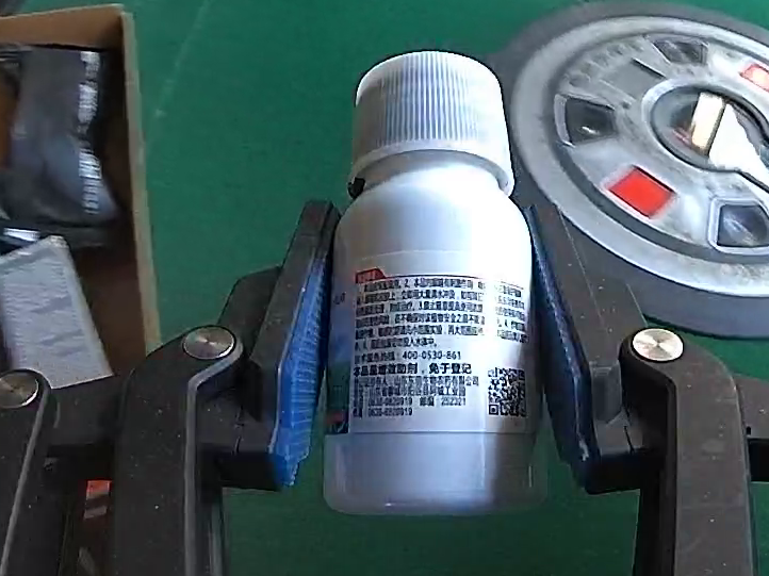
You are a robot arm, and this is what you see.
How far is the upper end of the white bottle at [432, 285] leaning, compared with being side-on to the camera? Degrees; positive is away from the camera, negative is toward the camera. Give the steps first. Ends: upper [430, 52]; lower [433, 515]
Axis, lower to upper (right, down, forward): (0.03, -0.94, 0.35)
Result: 24
